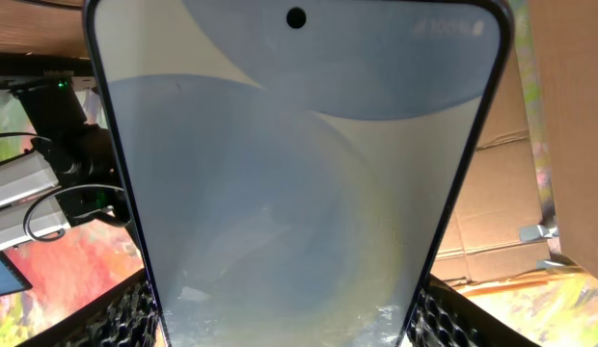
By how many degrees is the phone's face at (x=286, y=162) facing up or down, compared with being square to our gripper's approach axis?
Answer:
0°
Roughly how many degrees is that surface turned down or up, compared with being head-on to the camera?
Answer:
24° down
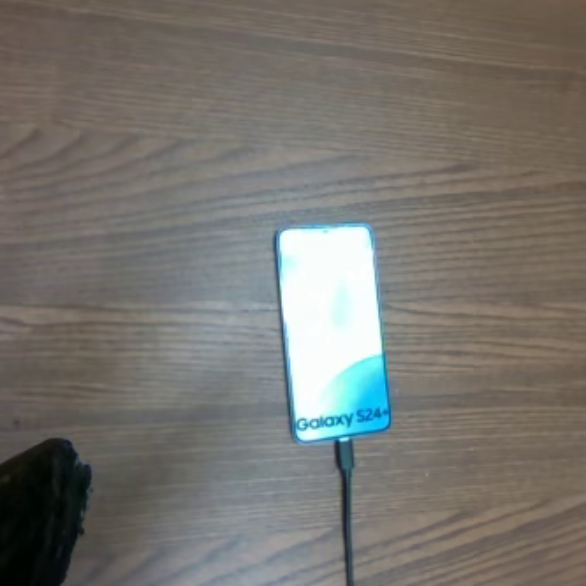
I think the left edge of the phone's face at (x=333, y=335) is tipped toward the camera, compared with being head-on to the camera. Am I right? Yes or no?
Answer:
yes
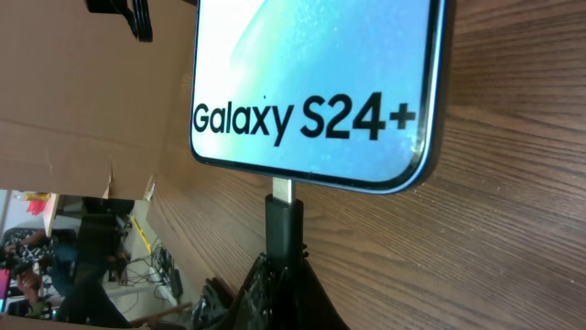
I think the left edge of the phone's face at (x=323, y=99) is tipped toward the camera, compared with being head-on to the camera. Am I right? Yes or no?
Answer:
no
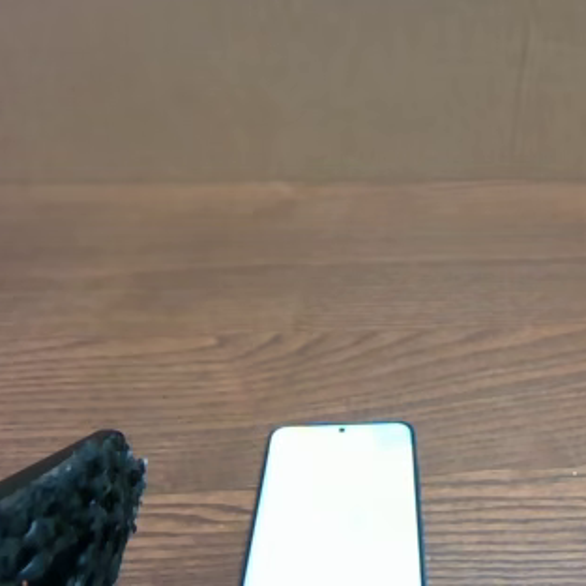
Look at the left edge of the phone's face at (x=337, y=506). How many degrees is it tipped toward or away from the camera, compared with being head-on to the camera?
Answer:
6° away
